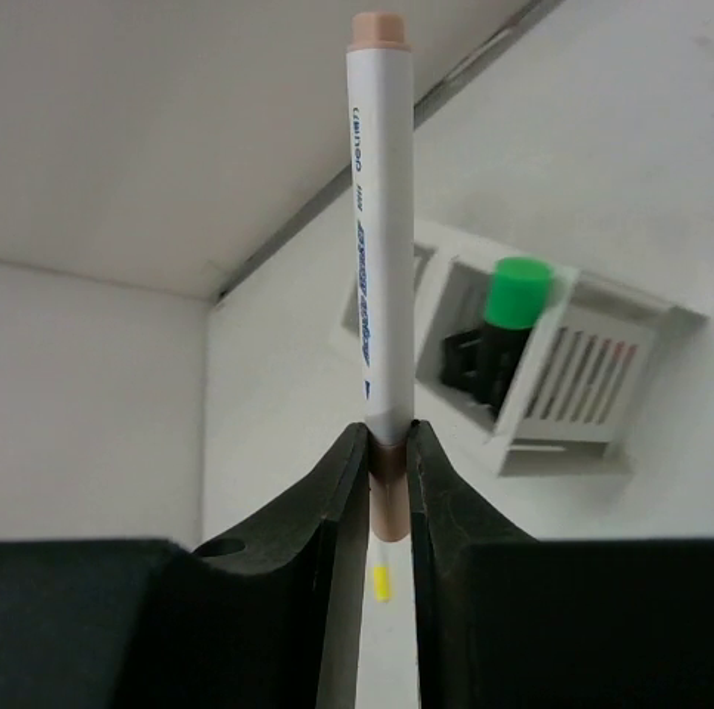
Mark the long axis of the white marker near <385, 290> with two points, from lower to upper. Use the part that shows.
<394, 541> and <376, 14>
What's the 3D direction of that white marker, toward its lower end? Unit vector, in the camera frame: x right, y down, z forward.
(0.05, 0.97, 0.25)
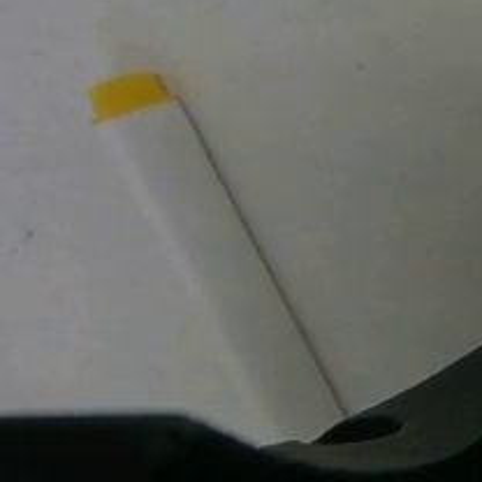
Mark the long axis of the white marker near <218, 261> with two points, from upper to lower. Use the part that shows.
<115, 78> and <316, 434>
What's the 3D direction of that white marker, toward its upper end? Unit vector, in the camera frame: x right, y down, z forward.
(-0.46, -0.89, -0.03)
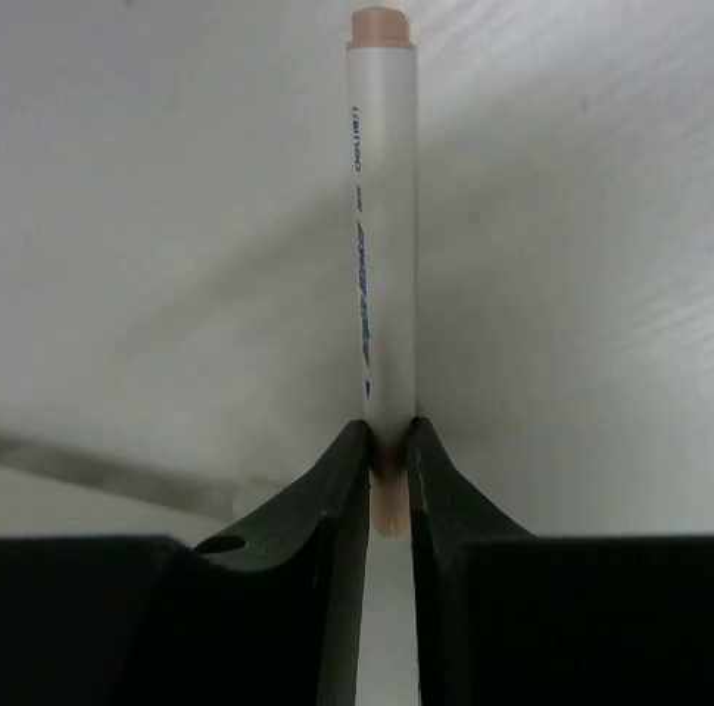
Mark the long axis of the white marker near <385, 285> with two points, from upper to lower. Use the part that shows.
<380, 8> and <390, 536>
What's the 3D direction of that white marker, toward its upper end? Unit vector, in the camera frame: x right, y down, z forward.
(-0.04, -0.92, -0.39)
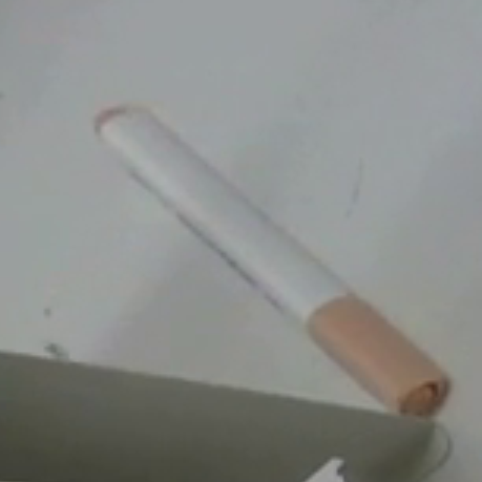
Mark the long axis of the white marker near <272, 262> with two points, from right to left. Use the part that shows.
<436, 411> and <103, 109>
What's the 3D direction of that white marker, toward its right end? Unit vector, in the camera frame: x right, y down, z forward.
(0.54, 0.48, -0.69)
